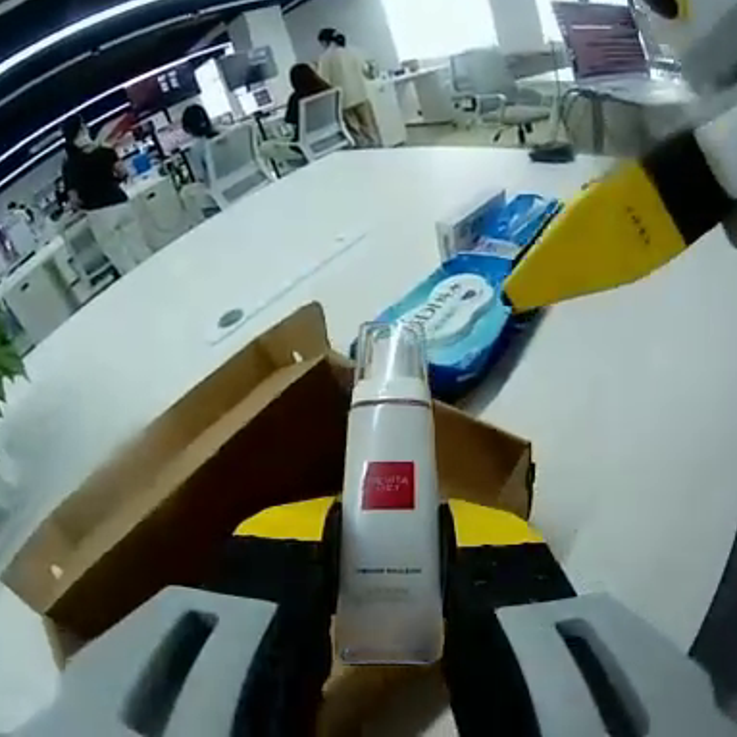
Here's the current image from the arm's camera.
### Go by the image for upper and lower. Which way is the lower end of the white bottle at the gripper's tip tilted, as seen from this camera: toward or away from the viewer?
Toward the viewer

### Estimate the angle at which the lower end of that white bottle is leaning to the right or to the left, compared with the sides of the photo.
0°

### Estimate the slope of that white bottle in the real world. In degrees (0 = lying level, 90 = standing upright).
12°

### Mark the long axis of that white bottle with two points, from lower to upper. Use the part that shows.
(390, 664) and (390, 322)

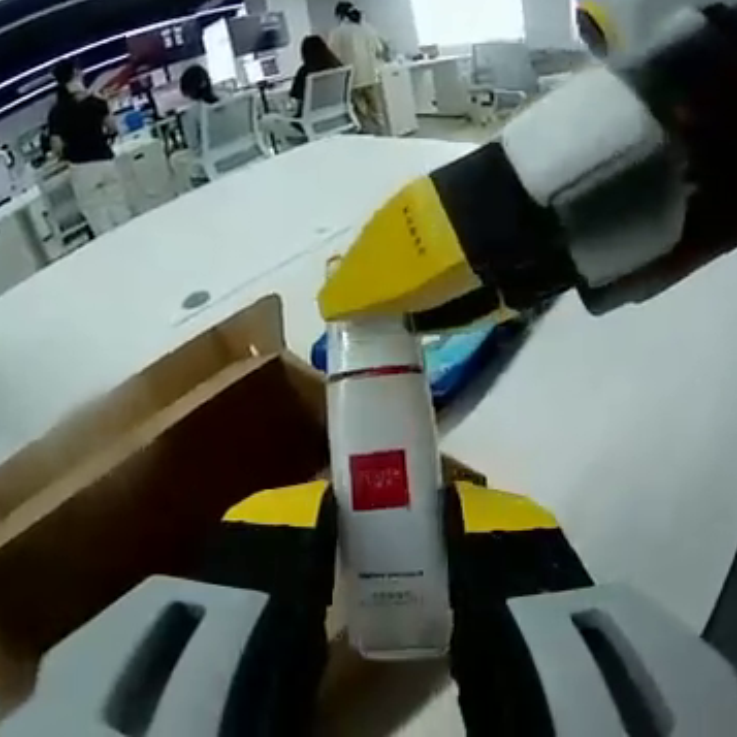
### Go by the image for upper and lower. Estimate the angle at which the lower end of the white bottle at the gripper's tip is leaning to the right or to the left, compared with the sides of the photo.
5° to the right

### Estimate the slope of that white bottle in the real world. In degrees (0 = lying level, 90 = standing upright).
31°

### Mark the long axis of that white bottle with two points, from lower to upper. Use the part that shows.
(403, 660) and (372, 317)

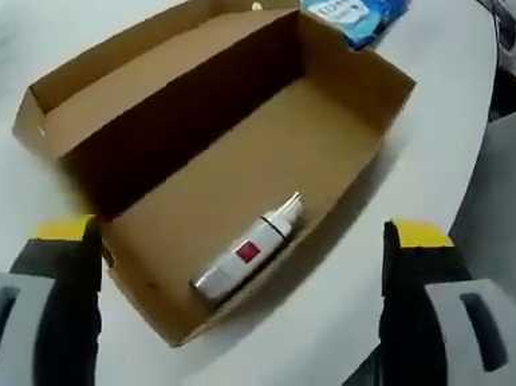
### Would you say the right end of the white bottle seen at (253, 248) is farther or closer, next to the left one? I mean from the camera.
Farther

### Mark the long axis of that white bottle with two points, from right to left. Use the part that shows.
(301, 196) and (202, 296)

